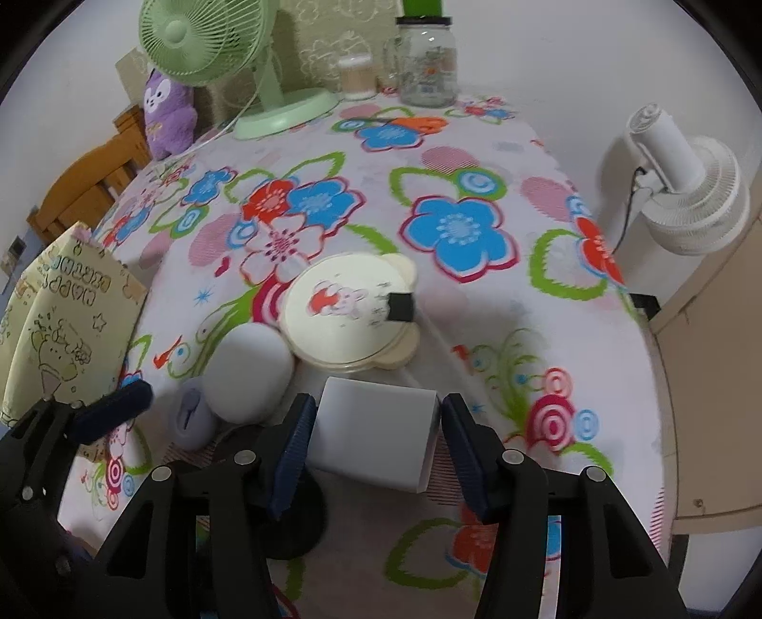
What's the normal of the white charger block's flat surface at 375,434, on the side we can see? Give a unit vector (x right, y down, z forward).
(-0.22, -0.54, -0.81)
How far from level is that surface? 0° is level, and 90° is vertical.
7°
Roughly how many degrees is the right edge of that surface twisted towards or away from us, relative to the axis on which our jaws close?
14° towards
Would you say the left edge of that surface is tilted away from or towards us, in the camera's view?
away
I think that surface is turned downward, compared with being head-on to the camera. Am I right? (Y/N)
N
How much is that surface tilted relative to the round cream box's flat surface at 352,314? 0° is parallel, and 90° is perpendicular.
7°
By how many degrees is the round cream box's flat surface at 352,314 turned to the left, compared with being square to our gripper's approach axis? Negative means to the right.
9
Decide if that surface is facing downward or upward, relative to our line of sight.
up
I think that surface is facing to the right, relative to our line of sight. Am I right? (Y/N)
N
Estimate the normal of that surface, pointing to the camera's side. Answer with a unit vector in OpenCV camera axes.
(-0.11, -0.51, -0.85)
